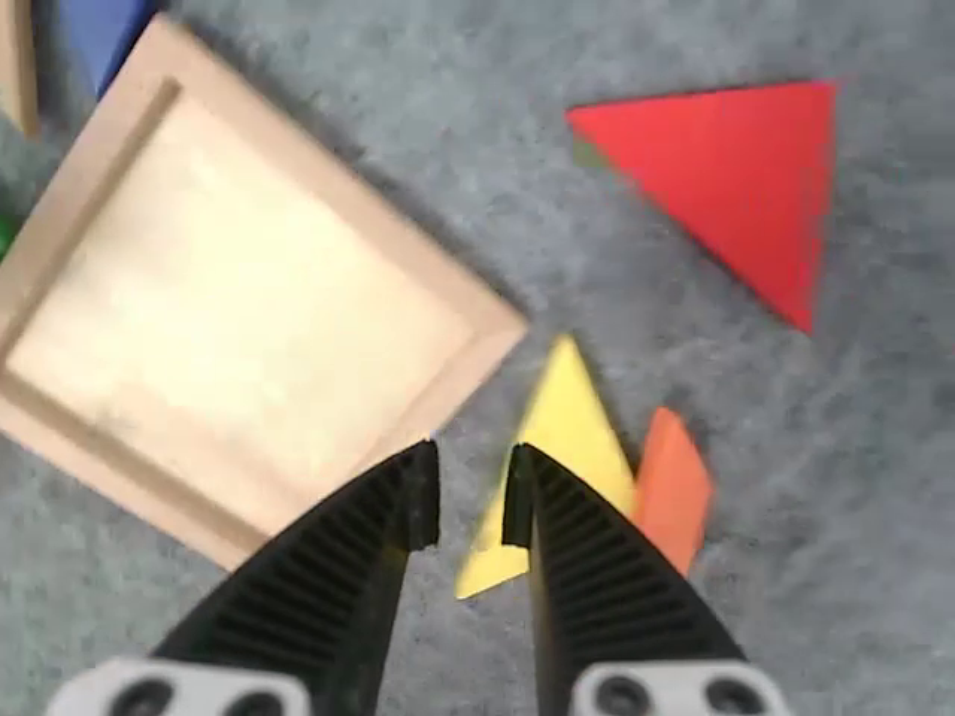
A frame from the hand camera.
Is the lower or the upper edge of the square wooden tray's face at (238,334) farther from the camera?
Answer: lower
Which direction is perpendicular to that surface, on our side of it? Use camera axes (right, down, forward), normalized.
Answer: x=0.00, y=0.31, z=-0.95
